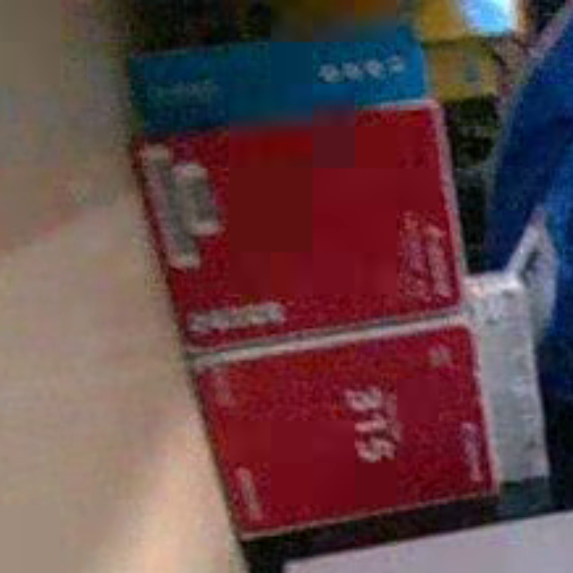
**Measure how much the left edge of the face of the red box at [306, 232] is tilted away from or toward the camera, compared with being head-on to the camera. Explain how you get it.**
Normal (right, down, forward): [0.02, 0.13, -0.99]
Result: 2 degrees toward the camera.

